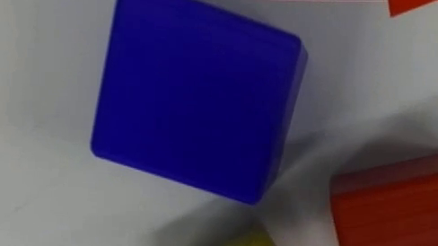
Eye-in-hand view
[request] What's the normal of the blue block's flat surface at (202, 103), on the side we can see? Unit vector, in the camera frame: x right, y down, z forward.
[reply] [-0.18, 0.04, -0.98]
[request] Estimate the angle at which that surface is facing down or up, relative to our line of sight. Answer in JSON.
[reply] {"direction": "down", "degrees": 1}
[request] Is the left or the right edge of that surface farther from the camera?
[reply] Left
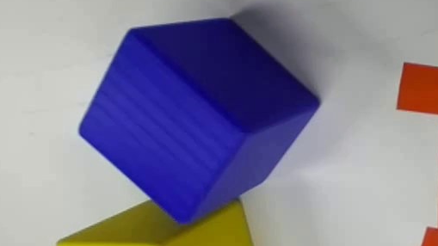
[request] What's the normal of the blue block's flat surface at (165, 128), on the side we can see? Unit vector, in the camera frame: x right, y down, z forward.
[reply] [-0.61, 0.25, -0.75]
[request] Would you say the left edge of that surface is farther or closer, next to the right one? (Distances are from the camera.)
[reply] Farther
